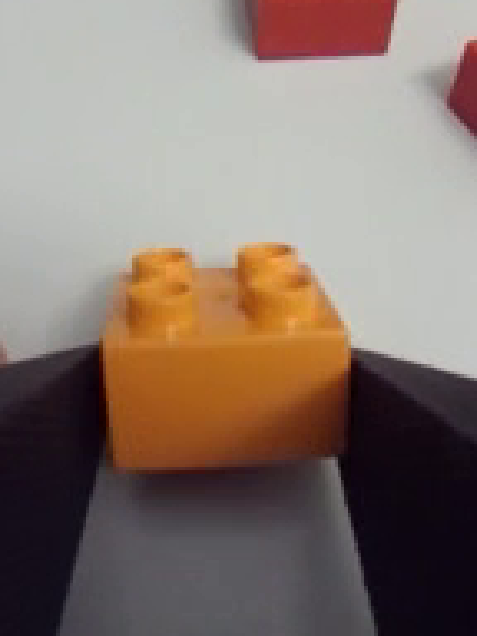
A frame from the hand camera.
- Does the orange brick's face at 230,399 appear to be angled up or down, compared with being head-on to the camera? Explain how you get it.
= Normal (right, down, forward): x=0.07, y=0.34, z=-0.94
Result: Down
